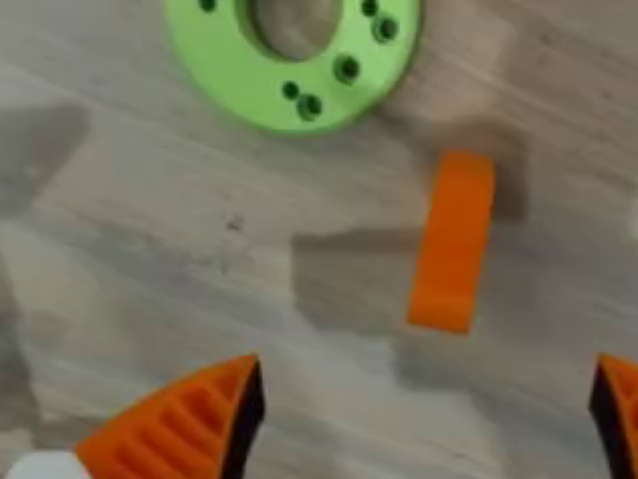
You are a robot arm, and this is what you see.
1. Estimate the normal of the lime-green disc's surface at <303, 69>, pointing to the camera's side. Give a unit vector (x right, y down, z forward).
(-0.20, 0.23, -0.95)
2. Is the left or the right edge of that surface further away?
the left edge
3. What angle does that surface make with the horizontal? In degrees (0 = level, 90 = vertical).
2°
